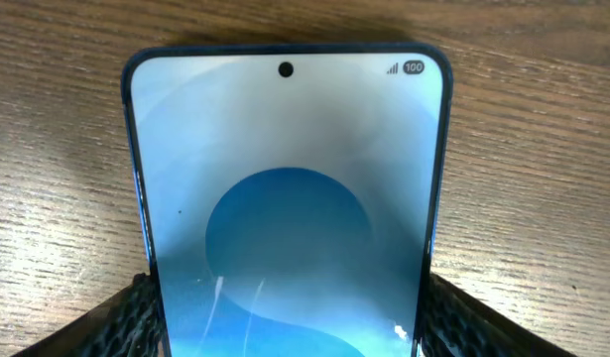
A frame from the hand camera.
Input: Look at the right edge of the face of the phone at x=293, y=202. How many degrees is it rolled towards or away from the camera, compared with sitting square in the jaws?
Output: 0°
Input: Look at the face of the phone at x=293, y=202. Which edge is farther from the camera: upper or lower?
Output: lower
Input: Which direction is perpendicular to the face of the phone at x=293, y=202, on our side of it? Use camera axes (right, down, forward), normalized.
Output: (0.04, 0.31, -0.95)
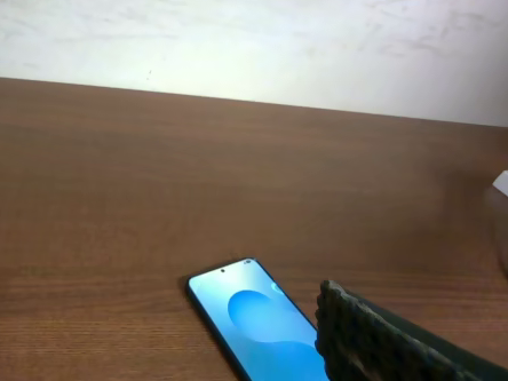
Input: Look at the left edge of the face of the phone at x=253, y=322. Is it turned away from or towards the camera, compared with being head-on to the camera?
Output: towards
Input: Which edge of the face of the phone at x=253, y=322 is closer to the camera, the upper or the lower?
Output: lower
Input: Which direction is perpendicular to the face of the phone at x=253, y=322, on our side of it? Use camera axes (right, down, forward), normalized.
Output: (0.30, -0.76, -0.58)
